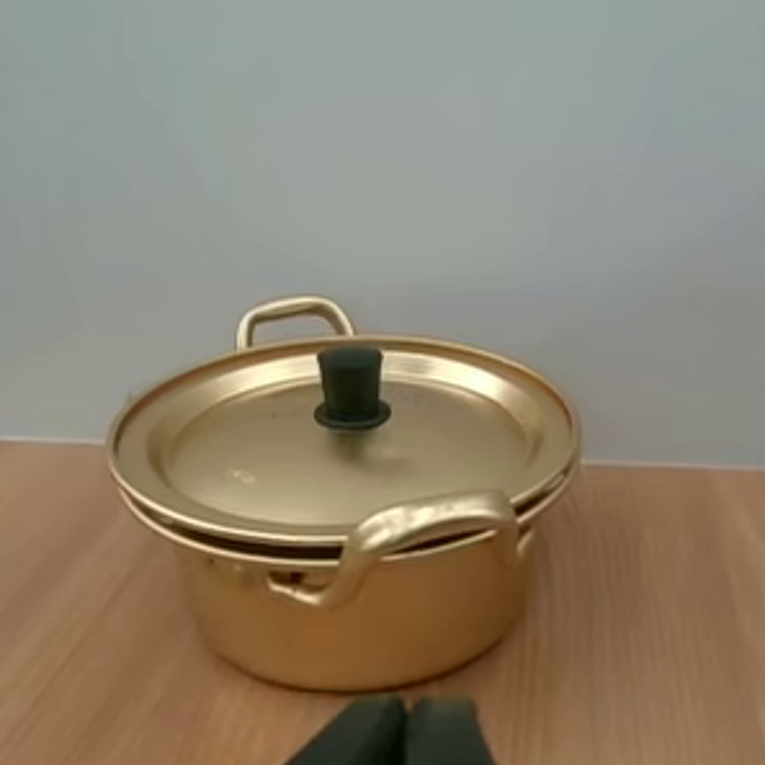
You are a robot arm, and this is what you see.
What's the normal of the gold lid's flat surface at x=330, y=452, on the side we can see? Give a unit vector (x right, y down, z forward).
x=0.00, y=-0.94, z=-0.35

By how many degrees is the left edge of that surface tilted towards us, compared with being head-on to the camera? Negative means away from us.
-4

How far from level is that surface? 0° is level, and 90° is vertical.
3°

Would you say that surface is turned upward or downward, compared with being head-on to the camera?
upward

